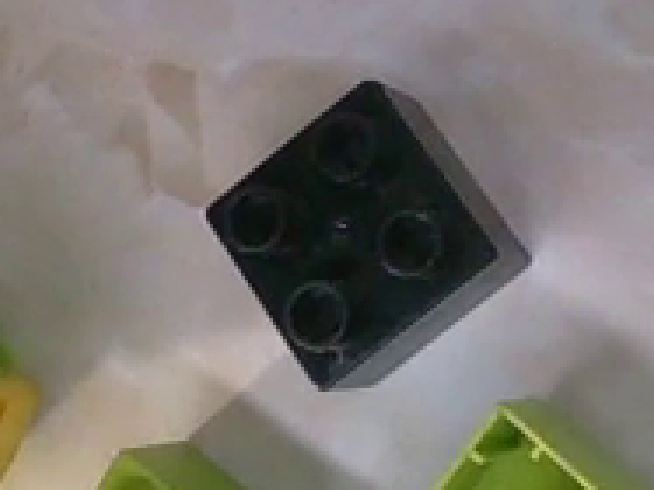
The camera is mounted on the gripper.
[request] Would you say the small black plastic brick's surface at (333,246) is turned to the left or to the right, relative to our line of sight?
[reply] Left.
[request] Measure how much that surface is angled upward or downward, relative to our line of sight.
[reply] Up by 4 degrees.
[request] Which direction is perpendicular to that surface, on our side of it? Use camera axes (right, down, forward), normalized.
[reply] x=-0.37, y=-0.06, z=-0.93
